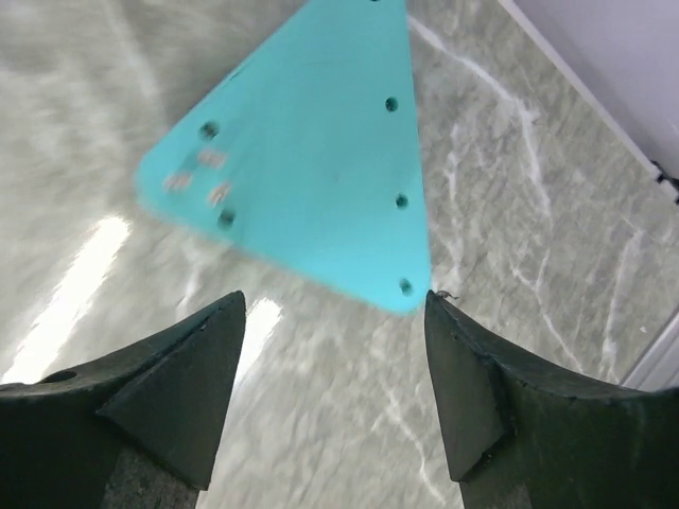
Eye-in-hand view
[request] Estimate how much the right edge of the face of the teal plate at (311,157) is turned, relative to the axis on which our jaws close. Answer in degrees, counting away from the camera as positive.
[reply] 20
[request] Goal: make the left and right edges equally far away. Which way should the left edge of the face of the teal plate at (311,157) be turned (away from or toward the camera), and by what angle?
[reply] Turn it away from the camera by 15°.
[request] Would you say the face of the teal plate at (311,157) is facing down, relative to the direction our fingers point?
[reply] No.
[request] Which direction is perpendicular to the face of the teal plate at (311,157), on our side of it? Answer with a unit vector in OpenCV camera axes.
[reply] (0.32, 0.24, -0.92)
